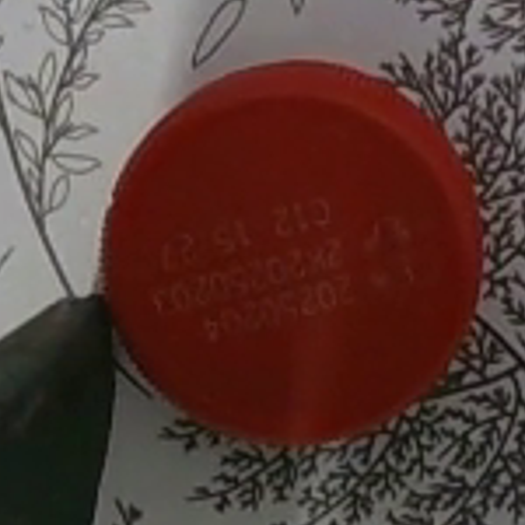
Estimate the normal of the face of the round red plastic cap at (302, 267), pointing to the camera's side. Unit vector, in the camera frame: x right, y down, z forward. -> (-0.10, 0.24, -0.96)
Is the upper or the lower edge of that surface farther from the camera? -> The lower edge.
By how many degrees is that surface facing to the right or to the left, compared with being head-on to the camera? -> To the left by 4 degrees.
